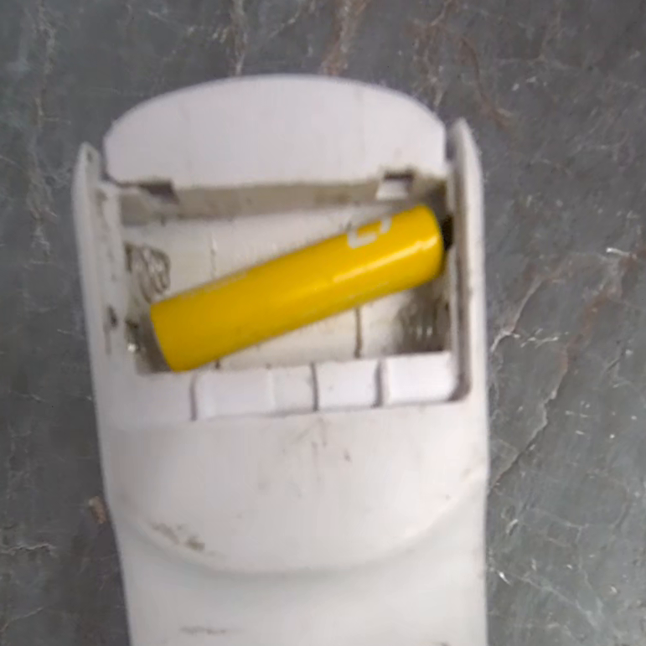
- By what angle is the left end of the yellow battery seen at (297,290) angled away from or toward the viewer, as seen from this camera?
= 4° toward
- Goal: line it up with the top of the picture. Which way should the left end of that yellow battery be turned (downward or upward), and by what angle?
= Turn it 22° up
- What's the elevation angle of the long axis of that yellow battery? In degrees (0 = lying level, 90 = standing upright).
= 8°
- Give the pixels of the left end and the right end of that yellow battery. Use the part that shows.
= (157,346) and (442,232)
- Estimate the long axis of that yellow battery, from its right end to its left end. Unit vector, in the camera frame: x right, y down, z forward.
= x=-0.94, y=0.34, z=-0.09
